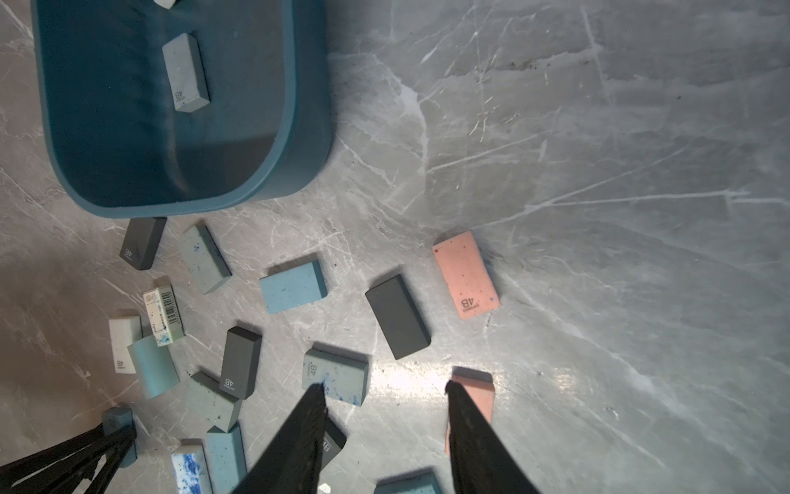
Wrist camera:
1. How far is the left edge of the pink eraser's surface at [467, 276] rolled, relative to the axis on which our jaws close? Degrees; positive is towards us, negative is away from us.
-15
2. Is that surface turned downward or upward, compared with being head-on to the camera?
downward
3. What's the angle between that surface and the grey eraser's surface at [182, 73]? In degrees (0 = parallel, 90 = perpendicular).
0°
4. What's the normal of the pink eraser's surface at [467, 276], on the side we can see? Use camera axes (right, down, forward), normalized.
(-0.23, 0.08, -0.97)
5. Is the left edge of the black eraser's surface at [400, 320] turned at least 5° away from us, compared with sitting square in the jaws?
yes
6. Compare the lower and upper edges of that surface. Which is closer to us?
the upper edge
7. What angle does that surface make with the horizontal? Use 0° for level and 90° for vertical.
1°
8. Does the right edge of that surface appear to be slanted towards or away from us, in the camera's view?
towards us
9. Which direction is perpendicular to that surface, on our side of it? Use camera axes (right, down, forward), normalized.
(-0.23, 0.09, -0.97)
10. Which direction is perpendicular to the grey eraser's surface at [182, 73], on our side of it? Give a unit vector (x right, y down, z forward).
(-0.22, 0.08, -0.97)
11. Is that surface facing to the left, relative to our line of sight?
yes
